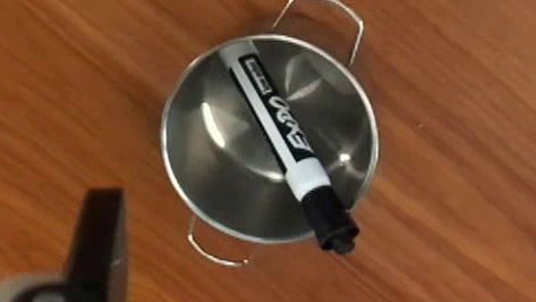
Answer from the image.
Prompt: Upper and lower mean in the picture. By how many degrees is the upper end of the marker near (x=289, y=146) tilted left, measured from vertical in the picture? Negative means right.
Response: 29

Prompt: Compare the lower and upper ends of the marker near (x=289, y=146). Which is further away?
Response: Upper

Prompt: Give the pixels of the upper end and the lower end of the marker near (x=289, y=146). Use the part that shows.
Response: (x=232, y=41) and (x=347, y=253)

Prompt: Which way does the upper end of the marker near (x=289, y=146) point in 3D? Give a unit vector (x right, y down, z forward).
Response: x=-0.40, y=-0.77, z=0.49

